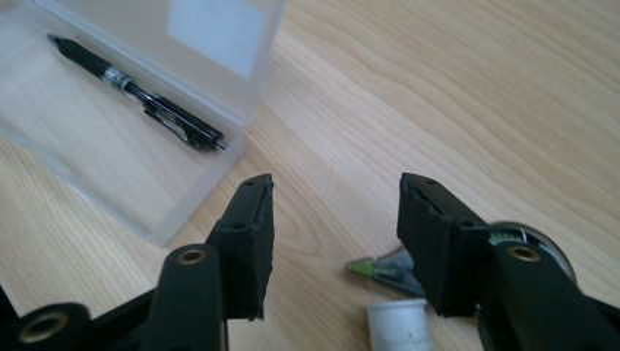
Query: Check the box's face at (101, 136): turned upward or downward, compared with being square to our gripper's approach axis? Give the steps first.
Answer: Normal (right, down, forward): [0.03, -0.40, -0.91]
Fingers: [-0.01, -0.31, 0.95]
Result: up
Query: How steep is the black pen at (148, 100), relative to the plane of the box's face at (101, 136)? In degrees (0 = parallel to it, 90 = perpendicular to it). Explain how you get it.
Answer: Ends: right (223, 150); left (49, 34)
Axis, left to right (right, down, forward): [0.83, 0.54, -0.14]
Other normal: [0.03, -0.40, -0.91]
Result: 3°
